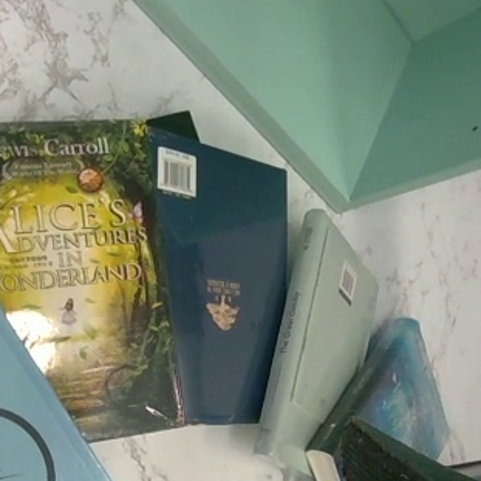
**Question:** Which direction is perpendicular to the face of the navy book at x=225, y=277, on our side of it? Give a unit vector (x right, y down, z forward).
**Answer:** (0.67, -0.17, -0.72)

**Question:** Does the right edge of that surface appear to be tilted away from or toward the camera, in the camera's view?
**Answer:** Away

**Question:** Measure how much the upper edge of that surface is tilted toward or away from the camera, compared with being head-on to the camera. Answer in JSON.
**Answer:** {"direction": "away", "degrees": 10}

